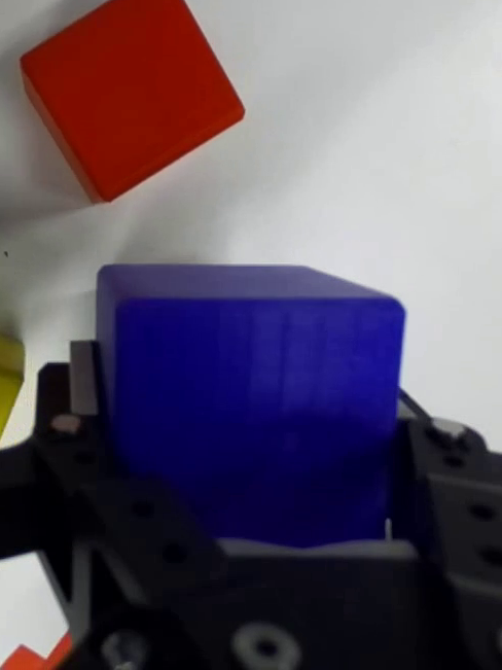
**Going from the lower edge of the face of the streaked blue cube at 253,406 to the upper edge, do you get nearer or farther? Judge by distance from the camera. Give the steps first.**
Normal (right, down, forward): [0.30, 0.20, -0.93]
Result: nearer

